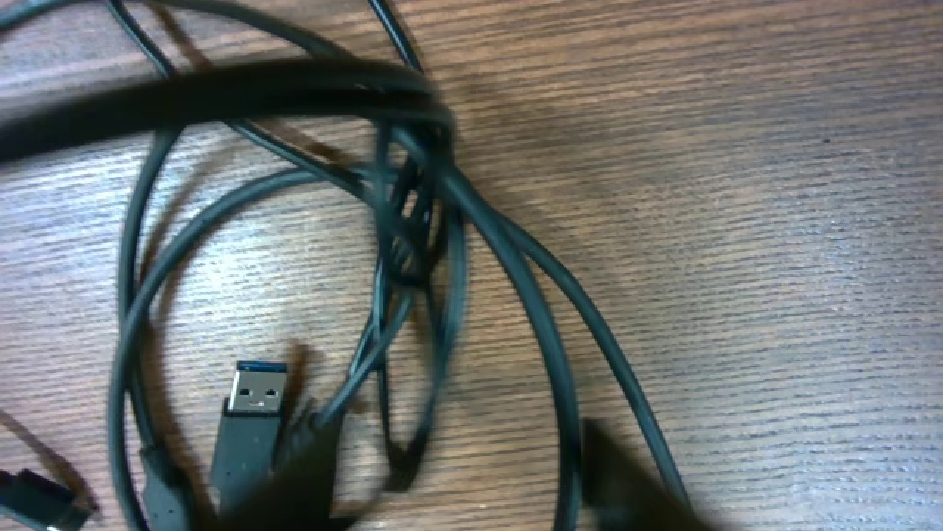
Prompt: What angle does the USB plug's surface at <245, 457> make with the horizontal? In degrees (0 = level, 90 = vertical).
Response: 2°

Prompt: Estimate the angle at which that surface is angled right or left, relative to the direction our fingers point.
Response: 1° left

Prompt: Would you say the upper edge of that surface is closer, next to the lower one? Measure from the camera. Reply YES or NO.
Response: YES

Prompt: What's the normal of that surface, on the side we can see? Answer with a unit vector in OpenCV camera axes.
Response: x=-0.02, y=0.15, z=-0.99

